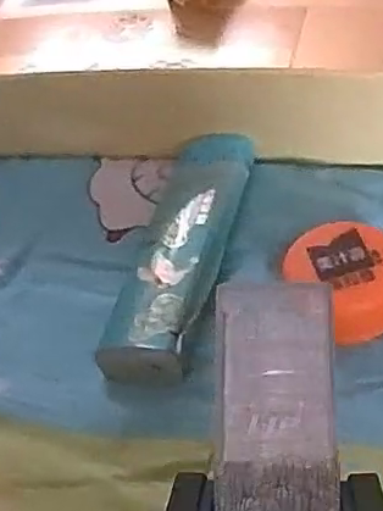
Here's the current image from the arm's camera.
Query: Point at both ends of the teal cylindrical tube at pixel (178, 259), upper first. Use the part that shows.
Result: (232, 131) and (126, 388)
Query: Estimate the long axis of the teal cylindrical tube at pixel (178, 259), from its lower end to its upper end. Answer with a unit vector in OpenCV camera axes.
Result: [0.28, -0.71, 0.65]
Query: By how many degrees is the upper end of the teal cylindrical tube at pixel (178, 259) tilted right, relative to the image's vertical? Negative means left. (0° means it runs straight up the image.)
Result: 22
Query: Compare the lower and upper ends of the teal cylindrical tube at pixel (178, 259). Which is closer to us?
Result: Lower
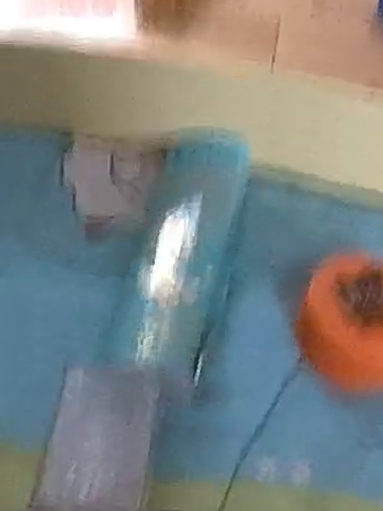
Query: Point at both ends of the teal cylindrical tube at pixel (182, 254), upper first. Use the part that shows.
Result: (213, 130) and (148, 378)
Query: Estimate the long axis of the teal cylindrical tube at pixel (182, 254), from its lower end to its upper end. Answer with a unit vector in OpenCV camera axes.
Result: [0.17, -0.68, 0.71]
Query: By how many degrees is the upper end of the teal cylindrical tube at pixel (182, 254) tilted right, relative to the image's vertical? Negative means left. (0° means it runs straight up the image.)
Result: 15
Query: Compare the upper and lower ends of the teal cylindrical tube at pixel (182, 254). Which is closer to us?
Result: Lower
